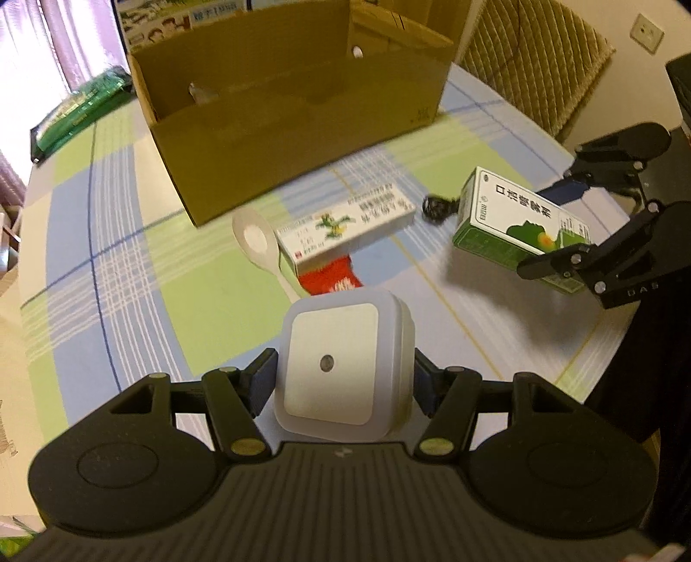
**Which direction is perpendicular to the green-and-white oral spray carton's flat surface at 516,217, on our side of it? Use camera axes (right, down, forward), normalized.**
x=0.10, y=-0.35, z=-0.93

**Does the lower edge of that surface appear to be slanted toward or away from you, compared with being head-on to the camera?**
toward

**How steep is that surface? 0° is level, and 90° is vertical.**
6 degrees

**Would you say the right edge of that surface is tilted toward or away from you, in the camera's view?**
away

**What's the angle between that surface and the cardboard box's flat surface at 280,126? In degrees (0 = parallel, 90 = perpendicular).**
85 degrees

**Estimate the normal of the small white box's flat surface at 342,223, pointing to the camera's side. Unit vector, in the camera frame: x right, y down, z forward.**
x=0.06, y=-0.46, z=-0.89

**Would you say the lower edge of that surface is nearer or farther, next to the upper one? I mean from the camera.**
nearer

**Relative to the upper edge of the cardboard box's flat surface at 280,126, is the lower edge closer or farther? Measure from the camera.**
farther

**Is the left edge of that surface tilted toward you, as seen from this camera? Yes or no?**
yes

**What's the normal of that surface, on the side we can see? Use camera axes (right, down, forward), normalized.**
x=0.57, y=0.76, z=-0.31

